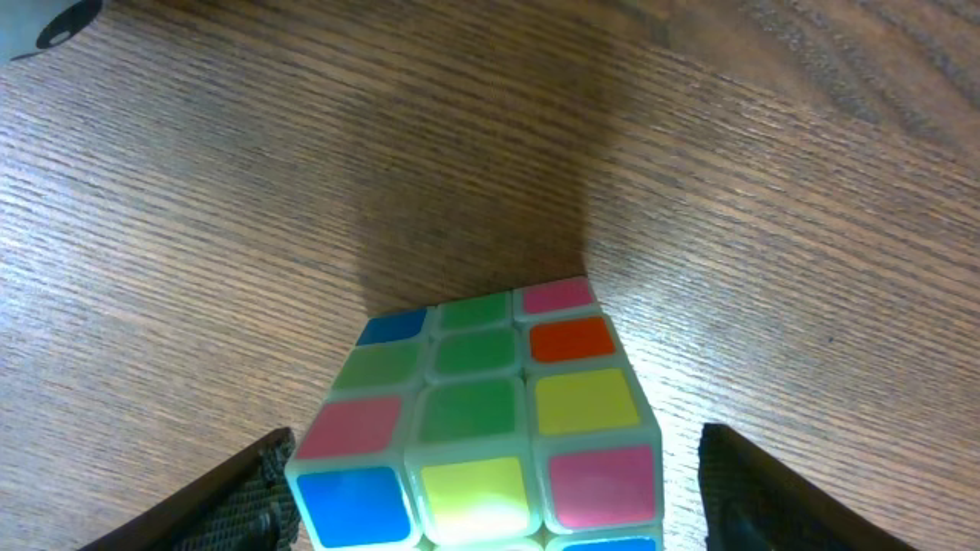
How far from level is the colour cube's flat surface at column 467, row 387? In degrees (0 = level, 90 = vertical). 89 degrees
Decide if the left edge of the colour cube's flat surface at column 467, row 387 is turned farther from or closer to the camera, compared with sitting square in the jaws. farther
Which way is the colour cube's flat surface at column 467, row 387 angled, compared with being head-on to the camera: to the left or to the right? left
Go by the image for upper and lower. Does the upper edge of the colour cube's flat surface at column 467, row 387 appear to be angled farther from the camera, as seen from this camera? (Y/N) Y
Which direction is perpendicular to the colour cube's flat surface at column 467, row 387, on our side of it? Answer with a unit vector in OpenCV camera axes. [-0.17, -0.92, -0.35]
